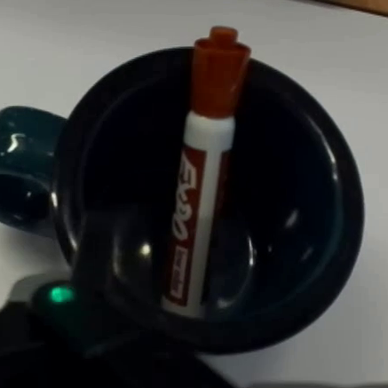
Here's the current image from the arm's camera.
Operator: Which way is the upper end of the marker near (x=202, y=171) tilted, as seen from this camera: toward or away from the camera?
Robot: toward the camera
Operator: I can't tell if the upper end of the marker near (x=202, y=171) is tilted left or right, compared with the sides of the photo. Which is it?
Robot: right
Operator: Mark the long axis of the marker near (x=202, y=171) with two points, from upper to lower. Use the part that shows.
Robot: (x=229, y=27) and (x=174, y=314)
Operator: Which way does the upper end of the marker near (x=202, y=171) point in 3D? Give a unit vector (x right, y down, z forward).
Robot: [0.17, -0.87, -0.46]
